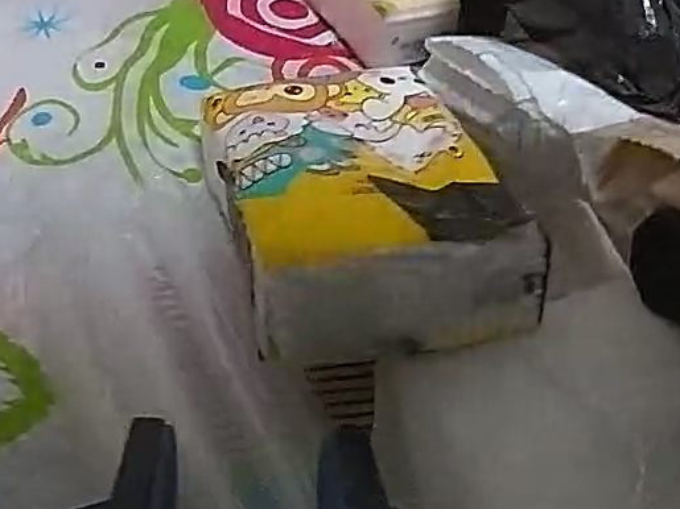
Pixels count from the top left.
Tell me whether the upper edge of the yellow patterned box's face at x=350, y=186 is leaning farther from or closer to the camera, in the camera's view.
farther from the camera
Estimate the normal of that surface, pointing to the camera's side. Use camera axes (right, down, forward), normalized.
x=0.03, y=-0.76, z=-0.65
